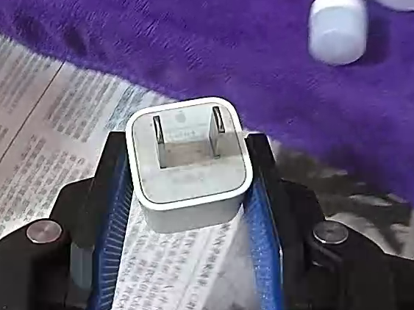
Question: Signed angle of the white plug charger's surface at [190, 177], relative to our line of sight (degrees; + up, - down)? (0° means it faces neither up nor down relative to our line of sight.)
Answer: 17

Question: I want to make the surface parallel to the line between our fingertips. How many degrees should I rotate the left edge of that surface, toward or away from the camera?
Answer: Turn it 4 degrees toward the camera

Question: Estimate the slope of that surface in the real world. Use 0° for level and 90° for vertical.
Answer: 4 degrees

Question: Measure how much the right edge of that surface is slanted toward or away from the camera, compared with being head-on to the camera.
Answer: 4 degrees toward

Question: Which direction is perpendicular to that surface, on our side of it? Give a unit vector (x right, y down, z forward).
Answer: x=-0.03, y=-0.34, z=-0.94

